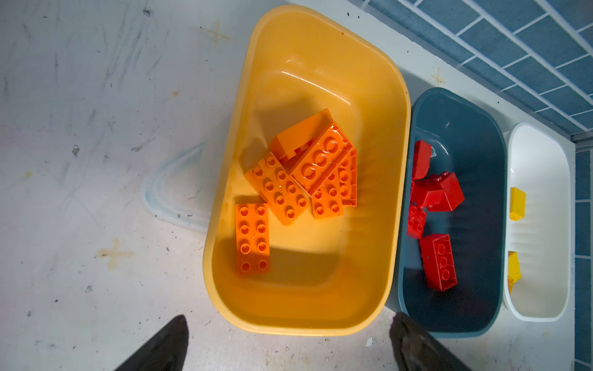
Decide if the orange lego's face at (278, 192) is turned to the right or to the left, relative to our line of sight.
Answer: To the right.
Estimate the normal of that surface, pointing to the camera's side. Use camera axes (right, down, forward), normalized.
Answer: [0.35, -0.11, -0.93]
